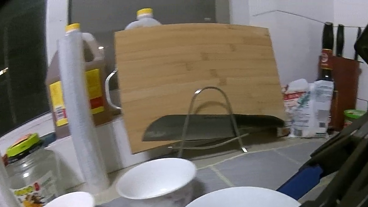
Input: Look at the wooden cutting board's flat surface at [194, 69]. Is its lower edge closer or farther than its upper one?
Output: Closer.
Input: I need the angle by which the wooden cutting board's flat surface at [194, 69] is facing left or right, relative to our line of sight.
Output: 19° right.
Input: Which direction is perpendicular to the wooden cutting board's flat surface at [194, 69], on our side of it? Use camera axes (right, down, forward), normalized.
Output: x=0.26, y=-0.22, z=-0.94
